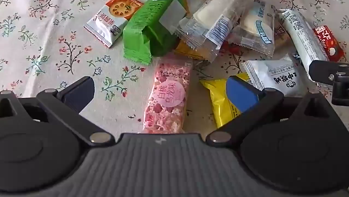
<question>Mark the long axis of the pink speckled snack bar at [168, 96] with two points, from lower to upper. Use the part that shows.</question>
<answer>[159, 136] and [177, 56]</answer>
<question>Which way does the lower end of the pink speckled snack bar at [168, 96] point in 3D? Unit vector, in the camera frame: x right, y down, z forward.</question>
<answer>x=-0.19, y=0.95, z=-0.24</answer>
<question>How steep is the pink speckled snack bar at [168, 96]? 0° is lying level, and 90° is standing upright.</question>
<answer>3 deg</answer>
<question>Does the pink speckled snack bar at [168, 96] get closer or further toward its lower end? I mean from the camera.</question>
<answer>closer</answer>
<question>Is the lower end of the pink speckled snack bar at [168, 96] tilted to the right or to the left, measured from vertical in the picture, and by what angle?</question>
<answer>12 deg left</answer>
